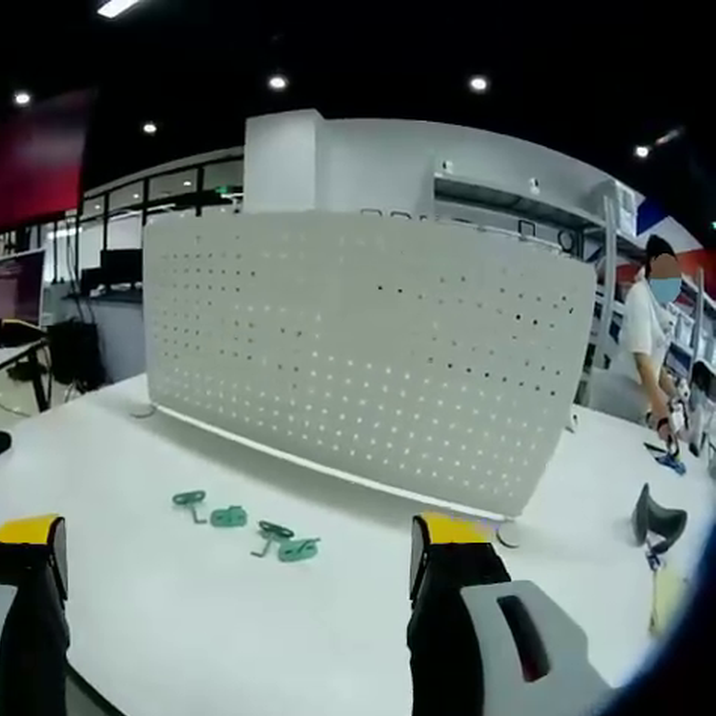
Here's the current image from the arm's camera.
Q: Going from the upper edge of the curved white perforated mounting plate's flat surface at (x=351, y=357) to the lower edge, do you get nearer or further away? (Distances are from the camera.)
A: Further away
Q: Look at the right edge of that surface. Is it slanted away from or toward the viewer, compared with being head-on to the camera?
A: Toward the viewer
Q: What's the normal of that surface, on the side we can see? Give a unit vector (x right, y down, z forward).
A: x=-0.22, y=0.23, z=-0.95
